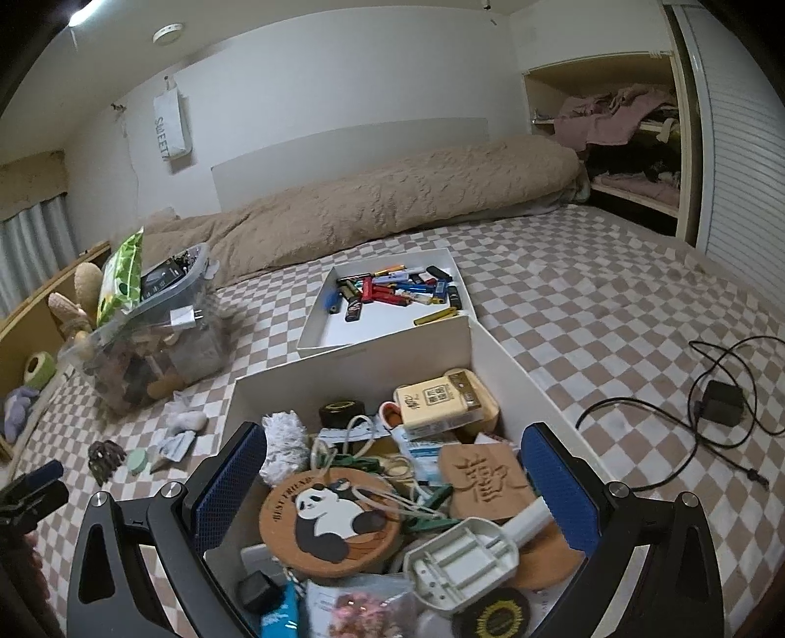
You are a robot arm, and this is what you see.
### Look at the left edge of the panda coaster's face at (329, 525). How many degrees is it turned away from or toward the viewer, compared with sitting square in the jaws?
Away from the viewer by 5°.

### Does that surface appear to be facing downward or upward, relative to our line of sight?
Upward.

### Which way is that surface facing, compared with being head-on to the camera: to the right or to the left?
To the left.

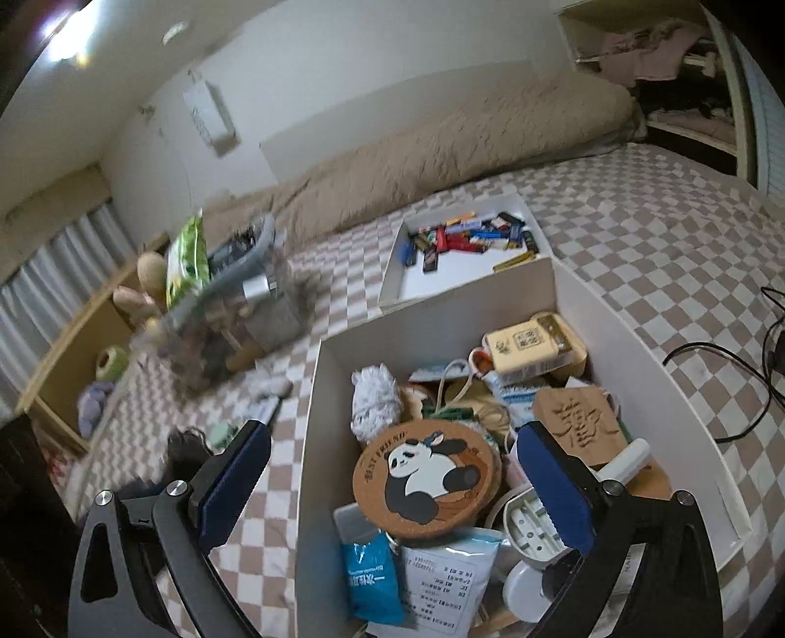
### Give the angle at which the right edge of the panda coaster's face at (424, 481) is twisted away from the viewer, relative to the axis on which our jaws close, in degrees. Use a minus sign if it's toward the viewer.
-18

